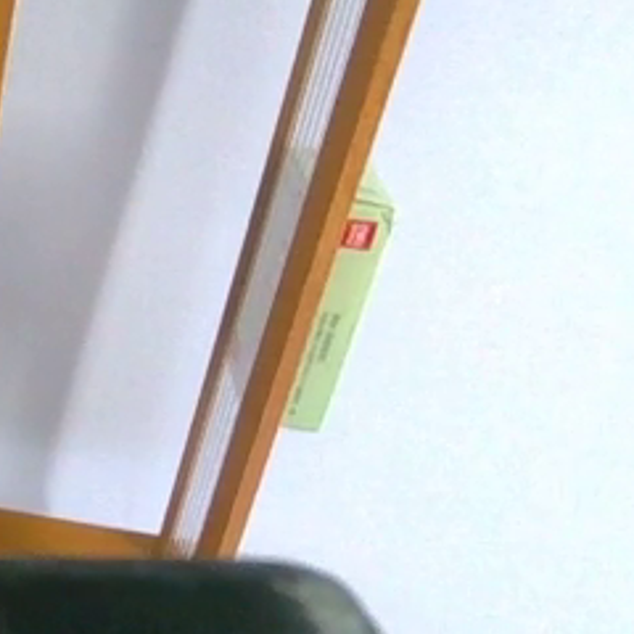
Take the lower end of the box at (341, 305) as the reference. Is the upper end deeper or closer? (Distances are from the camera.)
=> closer
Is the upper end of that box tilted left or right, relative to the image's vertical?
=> right
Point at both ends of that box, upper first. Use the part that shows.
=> (385, 176) and (298, 431)
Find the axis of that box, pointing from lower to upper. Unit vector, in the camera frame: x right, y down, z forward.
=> x=0.26, y=-0.85, z=-0.45
